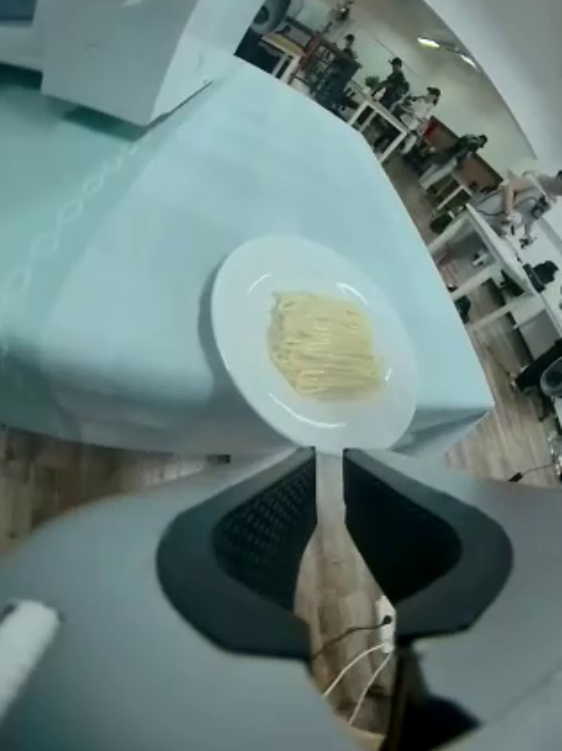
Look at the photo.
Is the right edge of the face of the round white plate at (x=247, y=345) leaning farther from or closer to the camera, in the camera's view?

Farther

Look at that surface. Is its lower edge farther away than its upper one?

No

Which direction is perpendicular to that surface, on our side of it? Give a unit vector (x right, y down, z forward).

x=0.42, y=-0.30, z=-0.86

